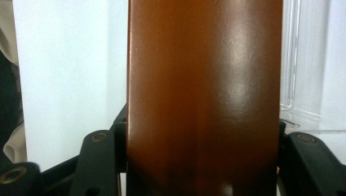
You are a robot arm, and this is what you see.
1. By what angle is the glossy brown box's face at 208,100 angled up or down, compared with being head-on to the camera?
6 deg down
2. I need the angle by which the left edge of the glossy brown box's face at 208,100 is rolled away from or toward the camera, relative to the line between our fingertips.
3 deg away
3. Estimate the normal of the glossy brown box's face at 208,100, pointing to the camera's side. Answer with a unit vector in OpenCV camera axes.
[-0.04, 0.09, -1.00]
